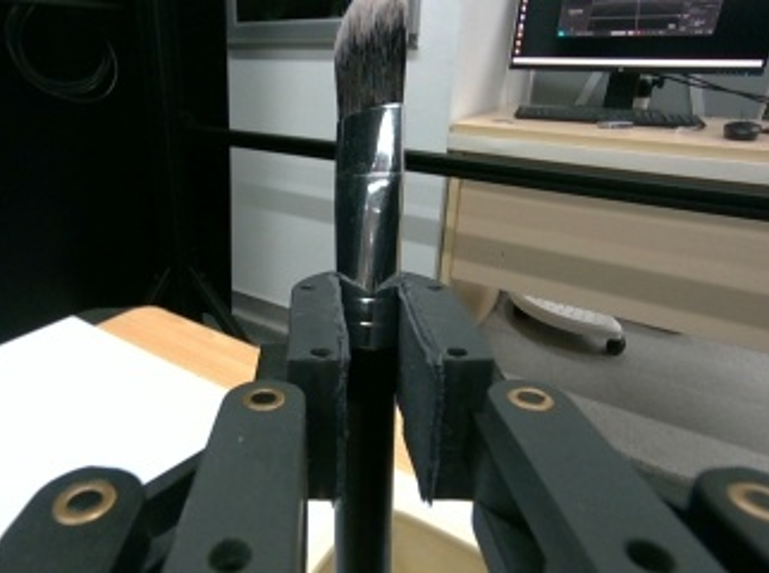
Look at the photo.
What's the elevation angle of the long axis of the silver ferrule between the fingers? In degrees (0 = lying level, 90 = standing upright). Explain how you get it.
Ends: upper [371, 106]; lower [368, 347]
Axis, lower to upper (right, down, forward): [0.02, -0.98, -0.21]
Up: [0.09, -0.92, -0.39]
Result: 78 degrees.

